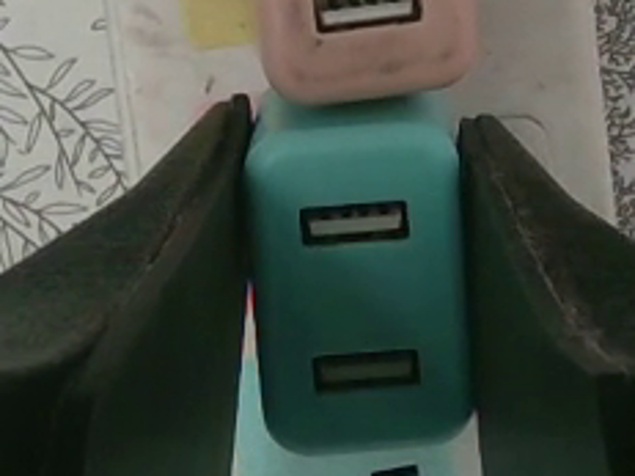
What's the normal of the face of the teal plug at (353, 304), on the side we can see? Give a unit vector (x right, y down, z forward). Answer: [0.03, 0.27, -0.96]
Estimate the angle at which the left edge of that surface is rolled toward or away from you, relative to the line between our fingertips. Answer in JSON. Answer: {"direction": "toward", "degrees": 5}
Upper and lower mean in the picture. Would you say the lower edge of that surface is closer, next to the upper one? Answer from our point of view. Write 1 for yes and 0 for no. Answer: 0
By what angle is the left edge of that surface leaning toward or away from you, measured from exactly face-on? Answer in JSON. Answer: {"direction": "toward", "degrees": 4}
